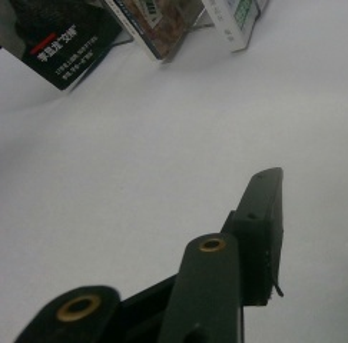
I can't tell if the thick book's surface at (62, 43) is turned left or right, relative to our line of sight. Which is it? Right.
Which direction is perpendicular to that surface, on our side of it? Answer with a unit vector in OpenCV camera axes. (0.53, 0.25, -0.81)
